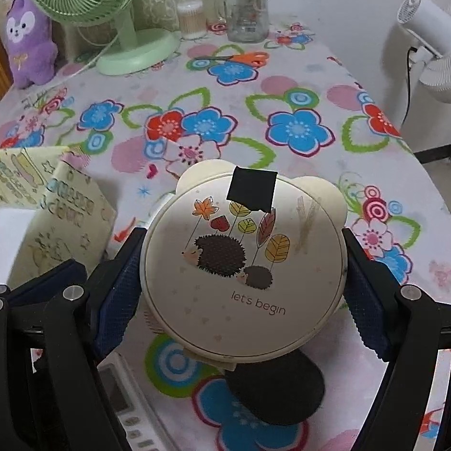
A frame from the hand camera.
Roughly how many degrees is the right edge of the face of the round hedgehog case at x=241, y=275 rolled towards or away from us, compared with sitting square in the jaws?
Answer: Towards us by 5°
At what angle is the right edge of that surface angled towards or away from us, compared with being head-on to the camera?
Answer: Towards us by 5°
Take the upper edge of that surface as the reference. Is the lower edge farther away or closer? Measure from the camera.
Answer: Closer
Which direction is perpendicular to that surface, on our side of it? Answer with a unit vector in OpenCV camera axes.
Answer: x=-0.13, y=-0.44, z=-0.89
